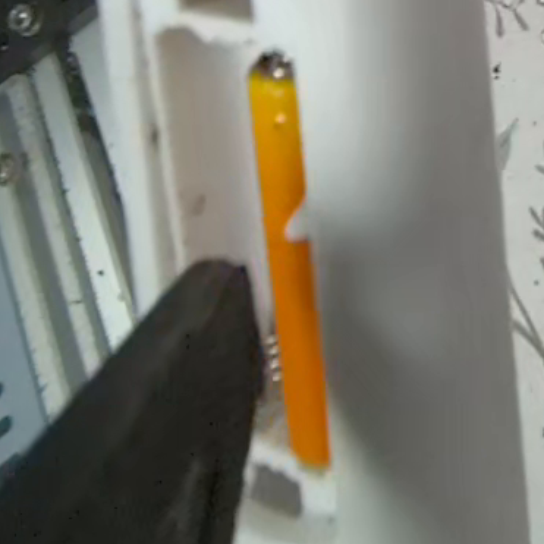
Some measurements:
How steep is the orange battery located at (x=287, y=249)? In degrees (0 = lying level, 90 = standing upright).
21°.
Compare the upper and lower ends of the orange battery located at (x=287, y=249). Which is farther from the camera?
The lower end.
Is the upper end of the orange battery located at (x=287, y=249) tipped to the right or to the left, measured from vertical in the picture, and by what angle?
6° to the left.
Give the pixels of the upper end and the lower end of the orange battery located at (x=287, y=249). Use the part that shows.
(x=266, y=55) and (x=312, y=471)
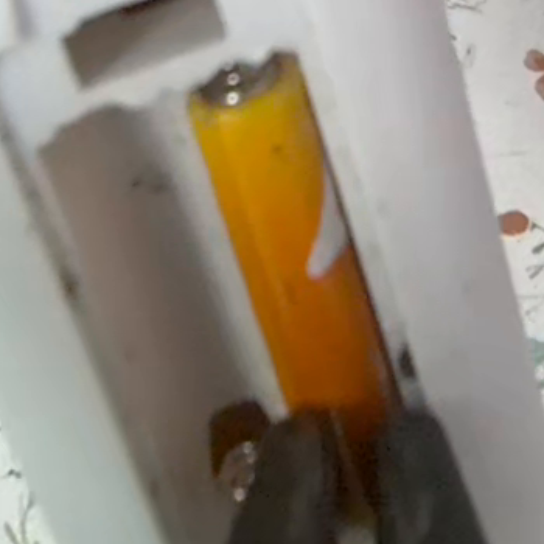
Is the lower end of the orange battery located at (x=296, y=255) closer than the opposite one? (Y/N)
N
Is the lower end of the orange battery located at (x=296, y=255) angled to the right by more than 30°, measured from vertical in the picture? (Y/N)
N
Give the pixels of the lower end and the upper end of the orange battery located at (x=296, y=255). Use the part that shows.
(x=366, y=464) and (x=233, y=66)
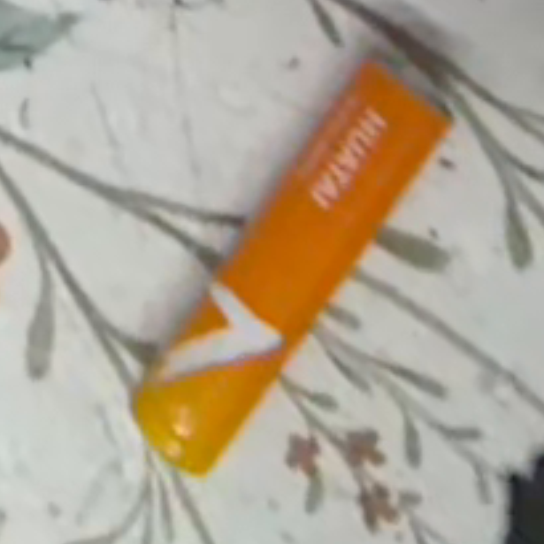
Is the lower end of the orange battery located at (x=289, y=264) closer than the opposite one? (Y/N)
N
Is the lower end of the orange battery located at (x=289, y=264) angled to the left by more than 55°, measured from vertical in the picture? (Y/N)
N
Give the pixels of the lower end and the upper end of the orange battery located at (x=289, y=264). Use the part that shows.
(x=165, y=456) and (x=409, y=80)
